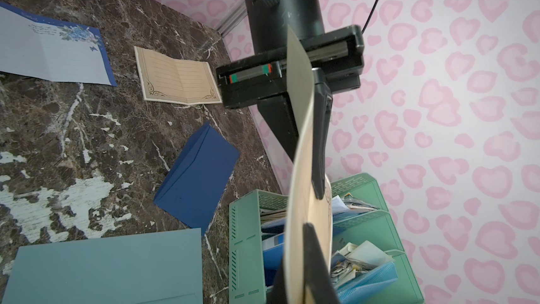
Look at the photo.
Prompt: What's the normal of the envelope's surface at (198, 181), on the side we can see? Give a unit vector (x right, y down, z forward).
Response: x=0.72, y=-0.41, z=-0.55

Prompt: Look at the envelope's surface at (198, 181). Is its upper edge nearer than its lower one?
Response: No.

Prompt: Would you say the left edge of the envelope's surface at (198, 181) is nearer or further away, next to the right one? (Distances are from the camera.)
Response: Nearer.

